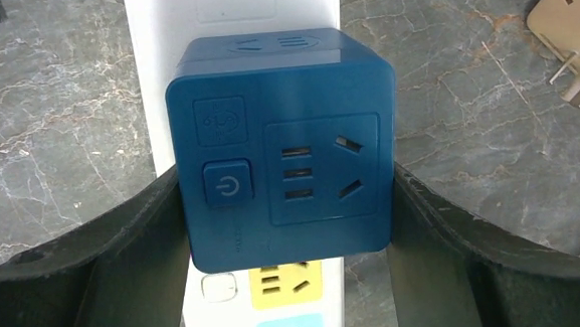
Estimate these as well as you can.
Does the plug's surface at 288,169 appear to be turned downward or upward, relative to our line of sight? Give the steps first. Normal (right, down, forward): [0.13, 0.41, -0.90]
Result: Downward
